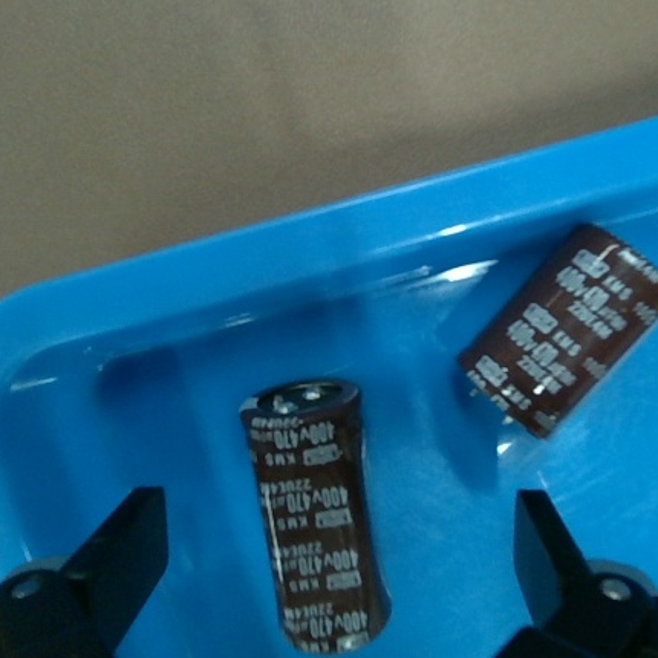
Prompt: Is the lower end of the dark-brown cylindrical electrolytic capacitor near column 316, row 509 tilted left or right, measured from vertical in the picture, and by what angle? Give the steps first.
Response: Ends: lower column 334, row 653; upper column 300, row 382
Result: 7 degrees right

